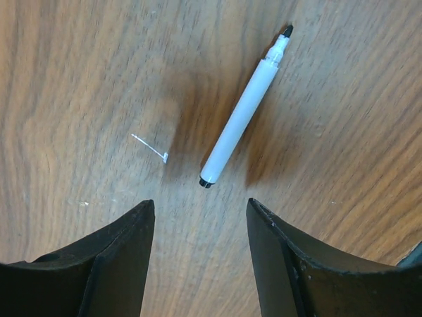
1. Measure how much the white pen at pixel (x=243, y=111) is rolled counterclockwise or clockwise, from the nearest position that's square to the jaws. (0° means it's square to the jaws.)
28 degrees clockwise
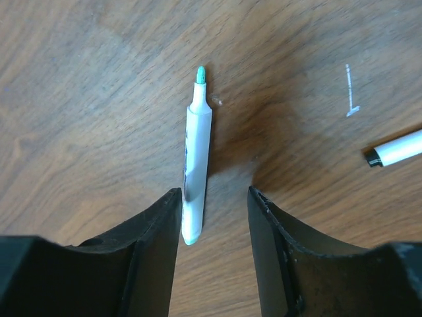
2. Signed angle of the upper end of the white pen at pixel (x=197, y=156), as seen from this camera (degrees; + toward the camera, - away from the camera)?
34
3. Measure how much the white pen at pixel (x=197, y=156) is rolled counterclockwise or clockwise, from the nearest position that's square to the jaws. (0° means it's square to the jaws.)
6 degrees clockwise
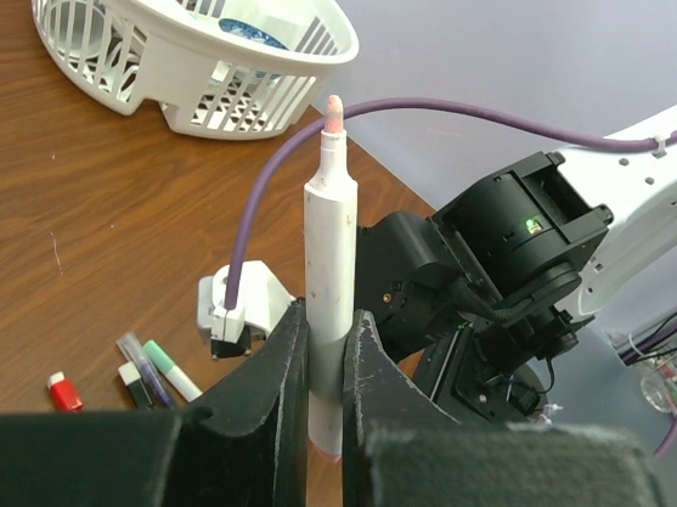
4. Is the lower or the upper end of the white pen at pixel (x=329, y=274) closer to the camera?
the upper end
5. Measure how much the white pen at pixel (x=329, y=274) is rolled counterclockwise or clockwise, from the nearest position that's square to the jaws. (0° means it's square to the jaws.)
2 degrees clockwise
